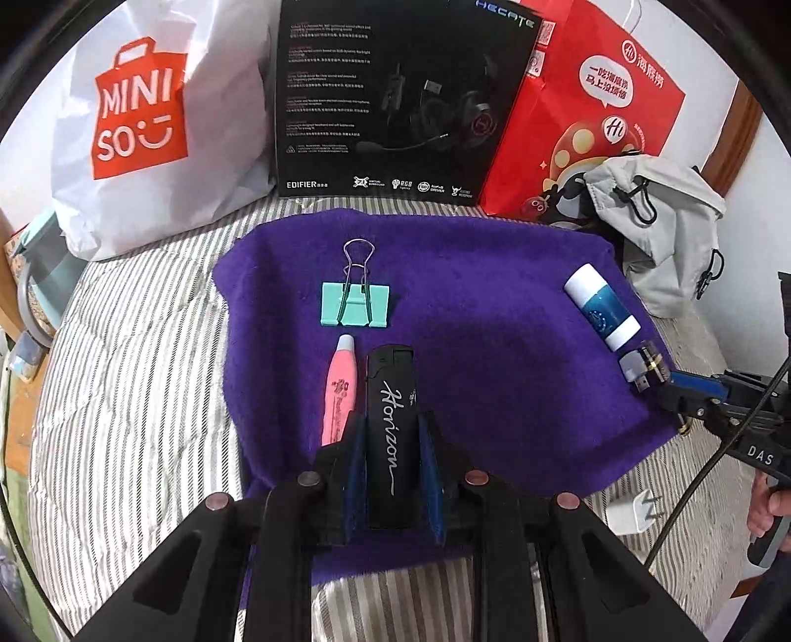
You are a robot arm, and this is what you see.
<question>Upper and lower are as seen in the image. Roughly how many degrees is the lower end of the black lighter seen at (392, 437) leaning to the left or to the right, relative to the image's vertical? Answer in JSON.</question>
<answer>{"direction": "none", "degrees": 0}</answer>
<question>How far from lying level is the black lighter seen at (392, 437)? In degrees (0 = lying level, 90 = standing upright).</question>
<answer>0 deg.</answer>
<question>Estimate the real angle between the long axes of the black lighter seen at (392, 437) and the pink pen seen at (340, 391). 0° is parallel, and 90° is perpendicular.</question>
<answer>4 deg.</answer>
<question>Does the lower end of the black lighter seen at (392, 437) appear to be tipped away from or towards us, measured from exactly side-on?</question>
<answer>Towards.</answer>
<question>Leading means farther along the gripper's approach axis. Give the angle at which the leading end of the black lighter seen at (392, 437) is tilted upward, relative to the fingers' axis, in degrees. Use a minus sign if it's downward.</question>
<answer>44</answer>
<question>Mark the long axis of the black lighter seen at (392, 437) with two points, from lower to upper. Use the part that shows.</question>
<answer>(393, 528) and (392, 344)</answer>
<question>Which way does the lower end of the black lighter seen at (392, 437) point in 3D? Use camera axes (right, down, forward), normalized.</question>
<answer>x=0.01, y=0.82, z=-0.57</answer>
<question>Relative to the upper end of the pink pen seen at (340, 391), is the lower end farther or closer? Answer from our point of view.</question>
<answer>Closer.</answer>
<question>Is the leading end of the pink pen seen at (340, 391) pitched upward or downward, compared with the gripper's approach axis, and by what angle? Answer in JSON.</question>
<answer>{"direction": "up", "degrees": 42}</answer>
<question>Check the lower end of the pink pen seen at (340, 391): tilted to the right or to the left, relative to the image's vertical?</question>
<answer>Left.</answer>
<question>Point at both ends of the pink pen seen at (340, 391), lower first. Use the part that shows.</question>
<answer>(332, 447) and (348, 334)</answer>
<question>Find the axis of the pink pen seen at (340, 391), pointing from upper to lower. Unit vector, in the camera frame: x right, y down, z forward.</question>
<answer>x=-0.05, y=0.80, z=-0.60</answer>
